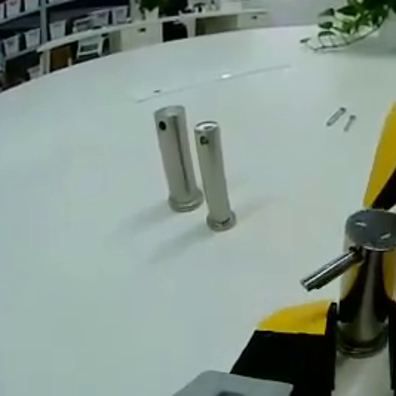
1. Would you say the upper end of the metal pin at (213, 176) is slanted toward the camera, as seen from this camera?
Yes.
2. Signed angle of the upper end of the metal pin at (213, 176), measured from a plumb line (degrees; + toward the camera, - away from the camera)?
1
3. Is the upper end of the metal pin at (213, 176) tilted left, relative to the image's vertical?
Yes.
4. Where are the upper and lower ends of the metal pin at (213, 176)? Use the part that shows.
(205, 121) and (224, 230)
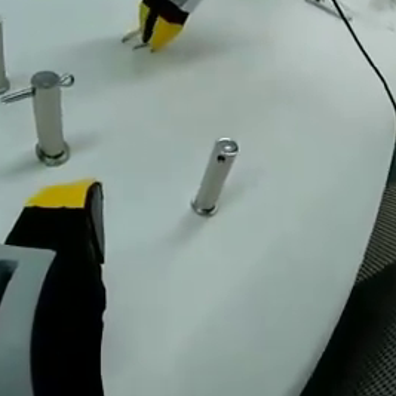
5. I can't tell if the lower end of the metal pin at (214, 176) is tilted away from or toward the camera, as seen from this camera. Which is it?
Away from the camera.
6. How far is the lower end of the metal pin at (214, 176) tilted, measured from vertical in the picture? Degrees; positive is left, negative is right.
21
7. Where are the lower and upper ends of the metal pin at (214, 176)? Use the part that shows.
(200, 214) and (229, 138)
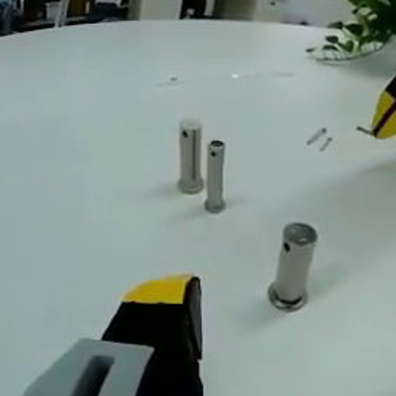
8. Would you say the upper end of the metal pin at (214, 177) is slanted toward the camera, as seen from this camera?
Yes.
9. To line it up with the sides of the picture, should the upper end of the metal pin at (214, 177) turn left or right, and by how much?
Turn it 1° left.
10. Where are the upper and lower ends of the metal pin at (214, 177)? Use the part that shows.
(216, 141) and (214, 212)
